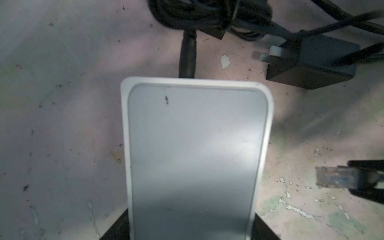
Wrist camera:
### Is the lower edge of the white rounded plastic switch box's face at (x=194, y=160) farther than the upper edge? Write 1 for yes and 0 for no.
1

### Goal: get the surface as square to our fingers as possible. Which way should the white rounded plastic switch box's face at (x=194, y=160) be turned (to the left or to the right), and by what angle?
Turn it right by 2°.

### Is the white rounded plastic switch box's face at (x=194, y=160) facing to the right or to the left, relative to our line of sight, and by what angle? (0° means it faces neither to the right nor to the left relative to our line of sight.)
Right by 2°.

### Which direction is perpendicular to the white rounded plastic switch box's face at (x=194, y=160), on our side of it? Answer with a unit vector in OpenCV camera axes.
x=0.01, y=0.11, z=-0.99

